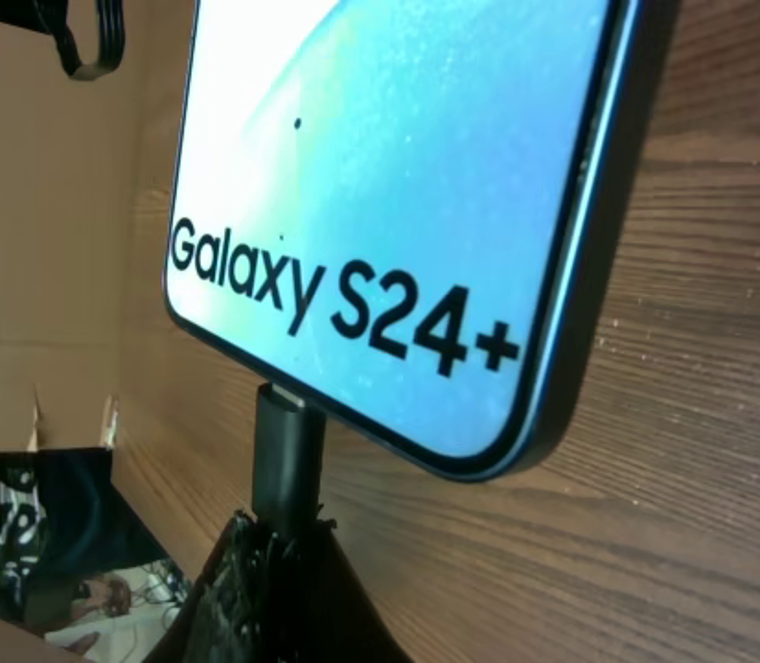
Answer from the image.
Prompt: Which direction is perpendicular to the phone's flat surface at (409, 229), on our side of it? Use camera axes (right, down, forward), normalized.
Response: x=-0.62, y=-0.02, z=-0.78

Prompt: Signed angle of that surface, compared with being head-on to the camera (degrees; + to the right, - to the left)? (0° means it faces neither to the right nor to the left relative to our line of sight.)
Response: -36

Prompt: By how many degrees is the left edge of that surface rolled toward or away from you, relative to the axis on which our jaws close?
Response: Away by 46 deg

